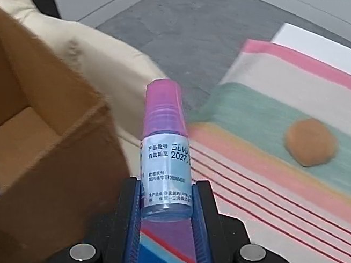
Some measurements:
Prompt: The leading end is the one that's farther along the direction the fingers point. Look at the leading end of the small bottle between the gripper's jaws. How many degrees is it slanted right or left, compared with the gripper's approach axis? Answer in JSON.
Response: {"direction": "left", "degrees": 2}

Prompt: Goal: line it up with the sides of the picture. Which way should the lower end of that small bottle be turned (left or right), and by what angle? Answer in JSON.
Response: {"turn": "left", "degrees": 2}

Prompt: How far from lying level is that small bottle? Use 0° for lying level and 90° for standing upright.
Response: 1 degree

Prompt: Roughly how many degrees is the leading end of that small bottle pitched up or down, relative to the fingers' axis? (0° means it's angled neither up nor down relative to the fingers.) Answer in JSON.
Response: {"direction": "up", "degrees": 35}

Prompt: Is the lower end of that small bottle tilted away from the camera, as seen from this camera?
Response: nope

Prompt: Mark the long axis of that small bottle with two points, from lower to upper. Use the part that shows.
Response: (167, 221) and (161, 79)

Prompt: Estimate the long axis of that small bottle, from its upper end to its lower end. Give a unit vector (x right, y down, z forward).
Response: x=0.05, y=0.81, z=-0.58

